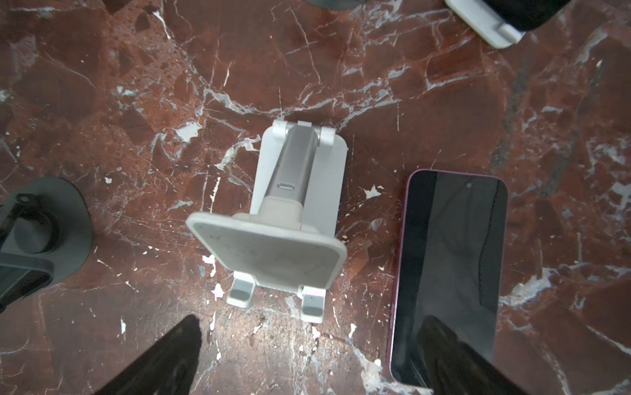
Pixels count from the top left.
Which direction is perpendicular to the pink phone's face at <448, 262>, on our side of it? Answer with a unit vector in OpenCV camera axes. (-0.02, -0.02, -1.00)
